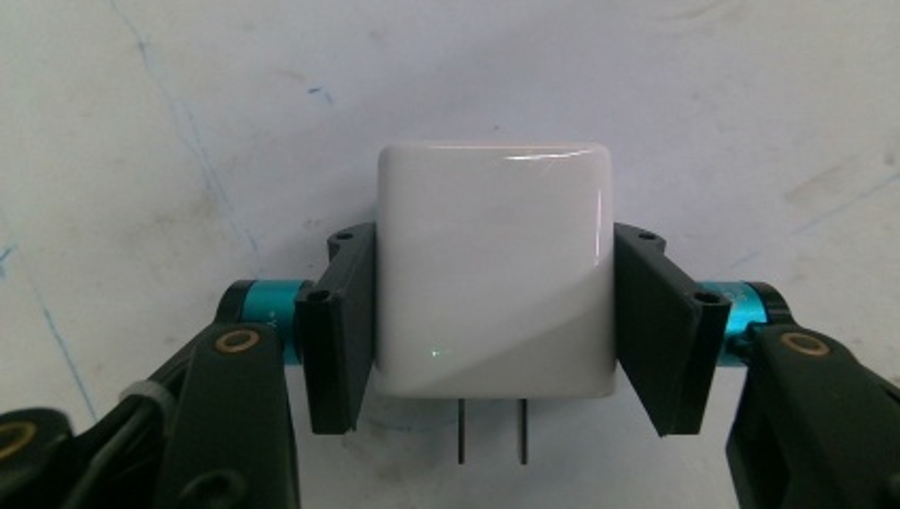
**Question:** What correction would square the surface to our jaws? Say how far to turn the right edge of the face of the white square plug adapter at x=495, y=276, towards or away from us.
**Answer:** turn it away from us by 2°

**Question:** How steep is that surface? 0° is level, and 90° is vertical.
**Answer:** 4°

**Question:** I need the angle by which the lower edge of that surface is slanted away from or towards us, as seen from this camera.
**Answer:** towards us by 1°

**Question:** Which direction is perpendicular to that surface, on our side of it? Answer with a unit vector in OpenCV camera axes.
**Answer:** (-0.03, -0.07, -1.00)

